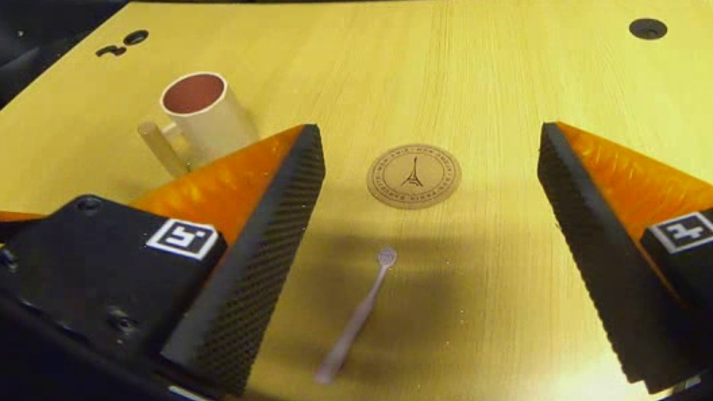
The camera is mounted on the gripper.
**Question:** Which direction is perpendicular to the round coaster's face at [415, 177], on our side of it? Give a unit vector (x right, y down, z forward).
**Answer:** x=-0.21, y=-0.51, z=-0.84

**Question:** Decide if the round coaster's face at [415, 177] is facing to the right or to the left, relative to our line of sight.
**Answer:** left

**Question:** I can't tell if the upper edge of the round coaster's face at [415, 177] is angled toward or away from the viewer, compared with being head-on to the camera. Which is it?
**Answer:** away

